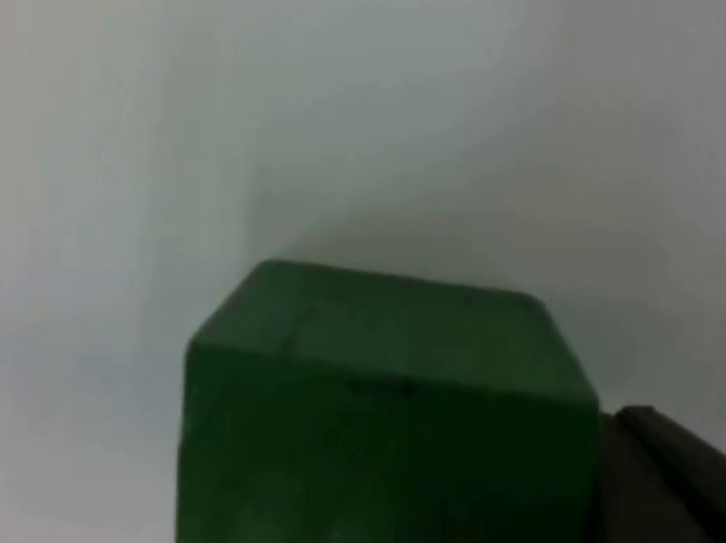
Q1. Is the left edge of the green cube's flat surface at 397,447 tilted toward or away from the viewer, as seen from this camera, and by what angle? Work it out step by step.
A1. Normal (right, down, forward): [-0.08, 0.19, -0.98]
Result: Away from the viewer by 3 deg

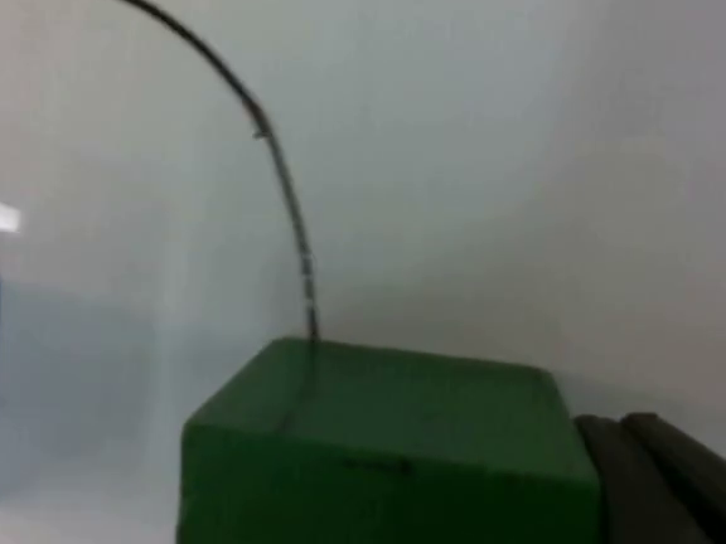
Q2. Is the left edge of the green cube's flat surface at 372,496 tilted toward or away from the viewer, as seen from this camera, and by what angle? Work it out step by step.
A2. Normal (right, down, forward): [-0.14, -0.03, -0.99]
Result: Away from the viewer by 8 deg

